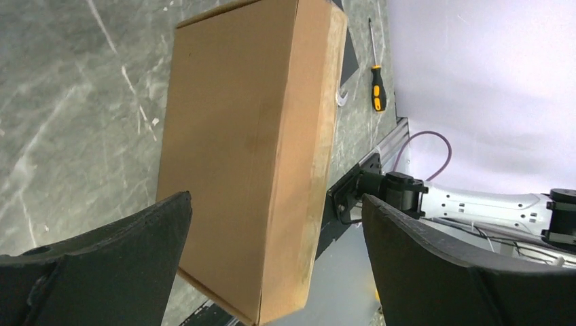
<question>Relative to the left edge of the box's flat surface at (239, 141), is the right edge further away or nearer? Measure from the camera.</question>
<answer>nearer</answer>
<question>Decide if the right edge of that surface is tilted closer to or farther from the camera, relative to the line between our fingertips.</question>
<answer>closer to the camera</answer>
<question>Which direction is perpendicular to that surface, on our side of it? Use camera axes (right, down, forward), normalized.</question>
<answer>(-0.65, -0.05, -0.75)</answer>
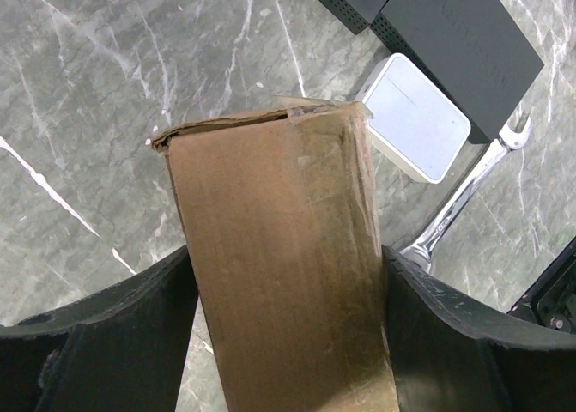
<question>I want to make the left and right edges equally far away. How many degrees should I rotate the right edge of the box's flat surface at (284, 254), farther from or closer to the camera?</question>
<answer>turn it closer to the camera by 7°</answer>
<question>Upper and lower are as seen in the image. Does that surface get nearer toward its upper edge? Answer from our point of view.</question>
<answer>yes</answer>
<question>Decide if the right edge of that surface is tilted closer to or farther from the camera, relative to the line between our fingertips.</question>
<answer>farther from the camera</answer>
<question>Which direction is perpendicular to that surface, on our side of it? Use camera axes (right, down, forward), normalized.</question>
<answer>(0.13, 0.09, -0.99)</answer>
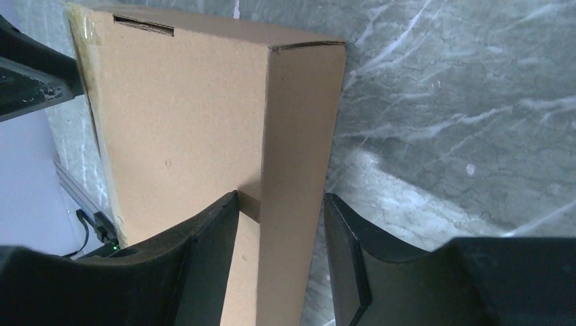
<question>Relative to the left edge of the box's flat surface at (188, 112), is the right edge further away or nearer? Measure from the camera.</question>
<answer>nearer</answer>
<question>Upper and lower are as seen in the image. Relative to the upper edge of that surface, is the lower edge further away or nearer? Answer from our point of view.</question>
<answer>further away</answer>
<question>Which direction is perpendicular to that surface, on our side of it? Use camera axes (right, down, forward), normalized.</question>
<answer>(-0.61, 0.32, -0.72)</answer>
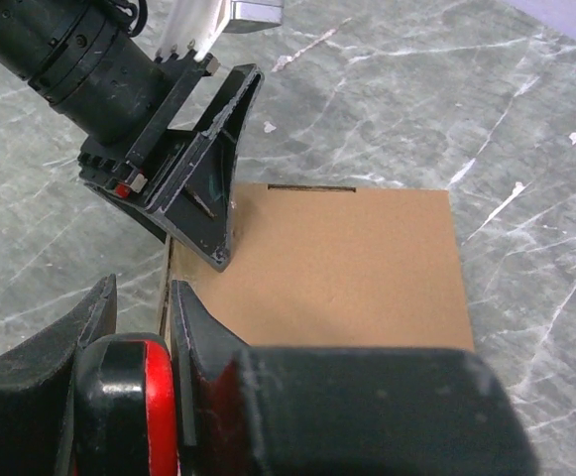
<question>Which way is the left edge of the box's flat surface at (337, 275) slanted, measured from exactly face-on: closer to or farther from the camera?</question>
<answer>closer to the camera</answer>
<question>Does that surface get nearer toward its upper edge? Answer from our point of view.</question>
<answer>no</answer>
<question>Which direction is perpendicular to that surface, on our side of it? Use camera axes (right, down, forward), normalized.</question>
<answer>(0.16, -0.38, -0.91)</answer>
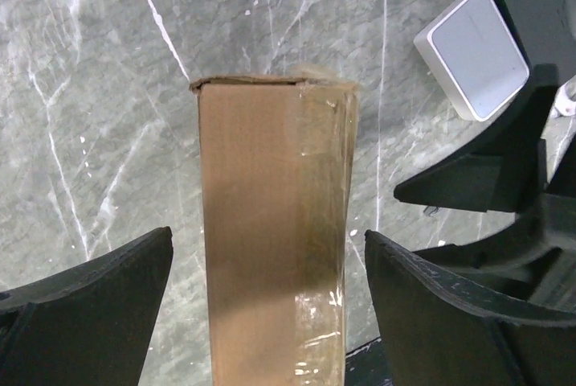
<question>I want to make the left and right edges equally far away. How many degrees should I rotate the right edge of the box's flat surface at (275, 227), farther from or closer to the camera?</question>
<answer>turn it closer to the camera by 8°</answer>
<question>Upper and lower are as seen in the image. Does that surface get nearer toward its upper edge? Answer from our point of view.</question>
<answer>yes</answer>
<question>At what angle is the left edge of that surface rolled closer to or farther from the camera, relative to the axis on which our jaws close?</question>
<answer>closer to the camera by 9°</answer>
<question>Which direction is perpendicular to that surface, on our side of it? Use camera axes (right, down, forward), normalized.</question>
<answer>(0.17, 0.22, -0.96)</answer>
